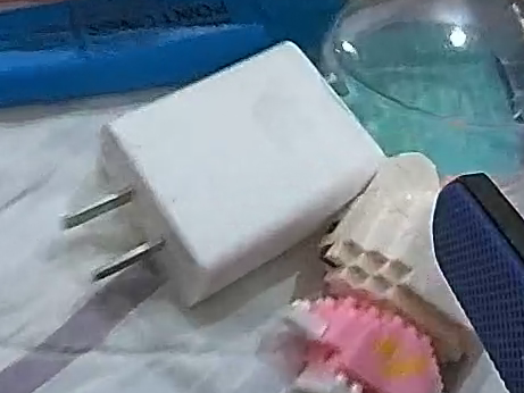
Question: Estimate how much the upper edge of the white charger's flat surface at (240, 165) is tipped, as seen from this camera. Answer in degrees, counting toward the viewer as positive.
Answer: -27

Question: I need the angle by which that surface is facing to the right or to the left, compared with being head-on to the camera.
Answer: Right by 15°

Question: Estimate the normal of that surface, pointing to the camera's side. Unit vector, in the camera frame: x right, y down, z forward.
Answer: [0.26, -0.40, -0.88]

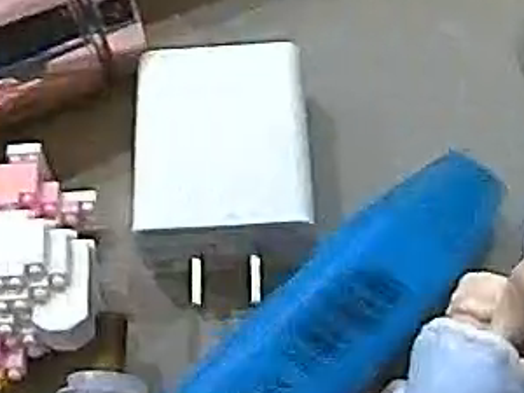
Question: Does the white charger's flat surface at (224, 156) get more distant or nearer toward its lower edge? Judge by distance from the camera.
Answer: Nearer

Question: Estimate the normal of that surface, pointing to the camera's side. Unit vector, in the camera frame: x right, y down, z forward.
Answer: [-0.10, -0.47, -0.87]

